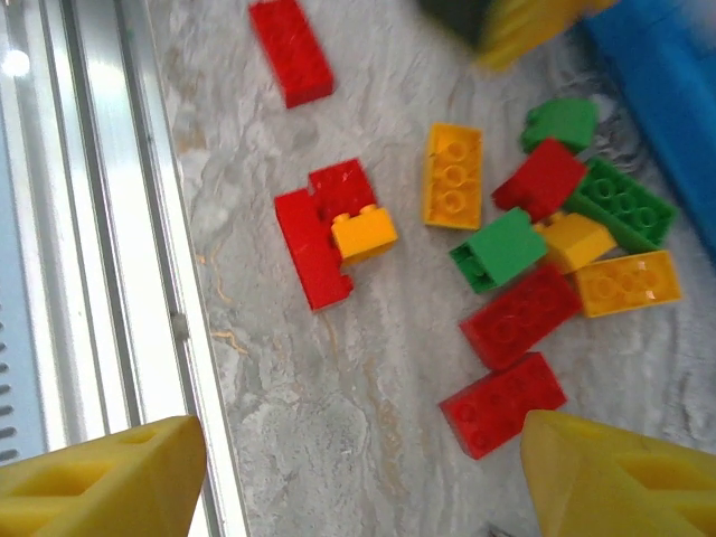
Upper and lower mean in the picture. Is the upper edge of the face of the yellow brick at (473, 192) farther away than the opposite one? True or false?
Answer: True
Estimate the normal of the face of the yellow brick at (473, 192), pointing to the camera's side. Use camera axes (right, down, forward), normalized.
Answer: (0.05, -0.23, -0.97)
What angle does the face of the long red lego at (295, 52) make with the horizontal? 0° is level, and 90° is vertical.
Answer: 2°
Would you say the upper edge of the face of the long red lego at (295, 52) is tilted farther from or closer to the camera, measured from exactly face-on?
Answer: Farther
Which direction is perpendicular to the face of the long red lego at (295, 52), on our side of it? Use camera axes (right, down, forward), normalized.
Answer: (0.16, -0.20, -0.97)
